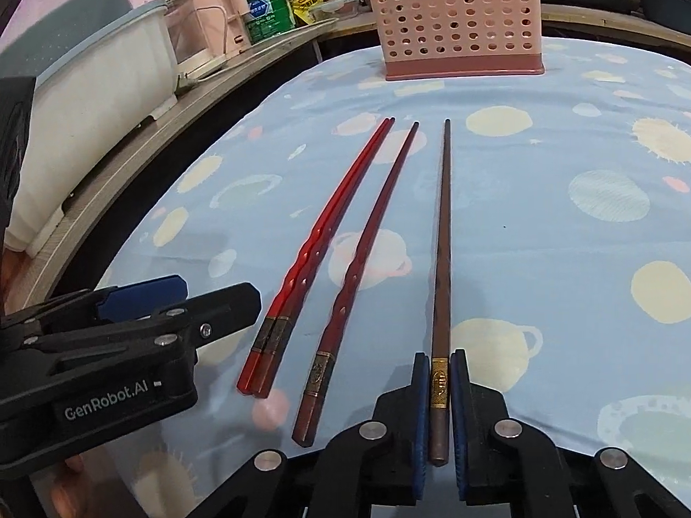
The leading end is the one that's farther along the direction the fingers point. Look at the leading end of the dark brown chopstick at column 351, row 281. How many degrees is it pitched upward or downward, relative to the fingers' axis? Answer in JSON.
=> {"direction": "up", "degrees": 38}
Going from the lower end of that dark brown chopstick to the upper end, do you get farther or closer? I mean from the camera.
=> Farther.
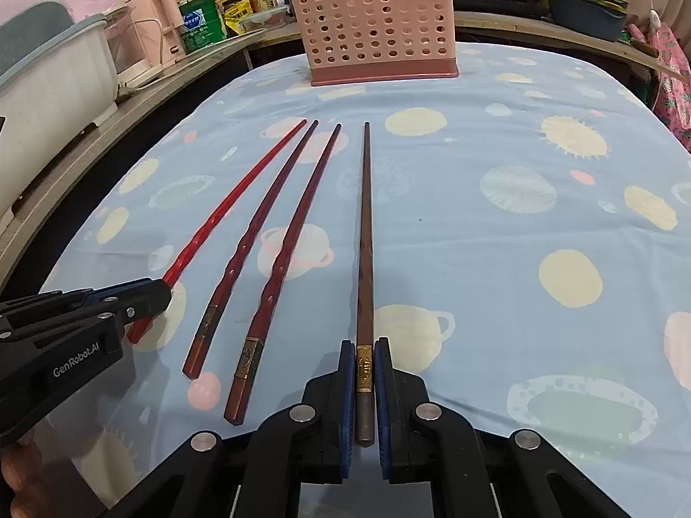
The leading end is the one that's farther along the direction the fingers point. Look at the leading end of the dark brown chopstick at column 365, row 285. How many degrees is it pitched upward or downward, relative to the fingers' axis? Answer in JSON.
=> {"direction": "up", "degrees": 35}
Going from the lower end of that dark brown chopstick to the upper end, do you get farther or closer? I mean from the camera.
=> Farther.
